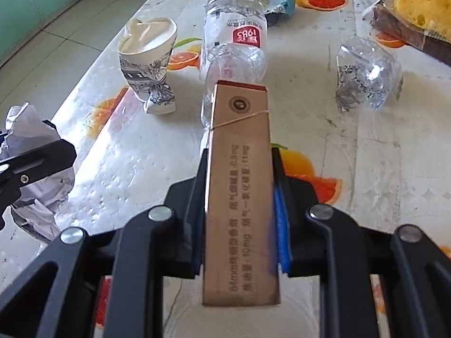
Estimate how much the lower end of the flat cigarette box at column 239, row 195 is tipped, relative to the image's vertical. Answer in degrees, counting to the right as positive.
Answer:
0
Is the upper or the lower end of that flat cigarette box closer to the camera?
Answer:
lower
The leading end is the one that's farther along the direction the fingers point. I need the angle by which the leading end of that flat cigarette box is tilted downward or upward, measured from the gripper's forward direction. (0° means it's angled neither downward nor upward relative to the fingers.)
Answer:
up by 32 degrees
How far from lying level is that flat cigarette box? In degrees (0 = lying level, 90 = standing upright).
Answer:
2 degrees
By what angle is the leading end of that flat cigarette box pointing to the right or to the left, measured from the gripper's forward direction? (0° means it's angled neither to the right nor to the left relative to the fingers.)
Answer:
0 degrees
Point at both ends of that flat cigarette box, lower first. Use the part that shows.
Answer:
column 239, row 308 and column 239, row 80
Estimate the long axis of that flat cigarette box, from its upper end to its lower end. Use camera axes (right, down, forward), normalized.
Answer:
(-0.03, 0.89, -0.45)
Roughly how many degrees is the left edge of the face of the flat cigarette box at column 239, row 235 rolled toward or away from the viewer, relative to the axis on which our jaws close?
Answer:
toward by 7 degrees
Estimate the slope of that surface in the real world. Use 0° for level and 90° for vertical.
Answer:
15 degrees
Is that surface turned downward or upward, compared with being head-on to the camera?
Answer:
up
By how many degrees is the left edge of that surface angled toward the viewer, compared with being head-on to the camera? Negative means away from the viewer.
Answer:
7
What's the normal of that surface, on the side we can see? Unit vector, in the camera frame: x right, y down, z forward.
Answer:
(0.07, -0.47, -0.88)
